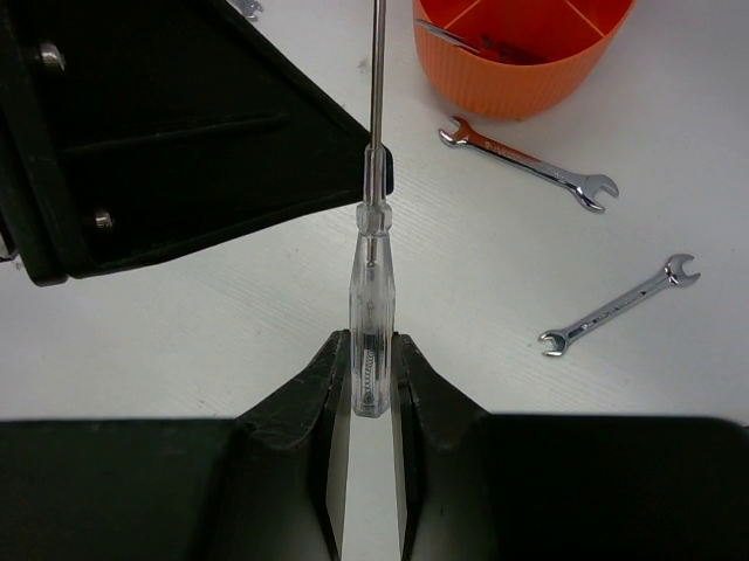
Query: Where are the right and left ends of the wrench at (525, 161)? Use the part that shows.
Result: (615, 201) and (441, 125)
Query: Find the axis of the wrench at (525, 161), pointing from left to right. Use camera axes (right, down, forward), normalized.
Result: x=0.89, y=0.44, z=-0.13
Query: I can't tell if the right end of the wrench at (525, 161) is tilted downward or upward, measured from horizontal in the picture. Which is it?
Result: Down
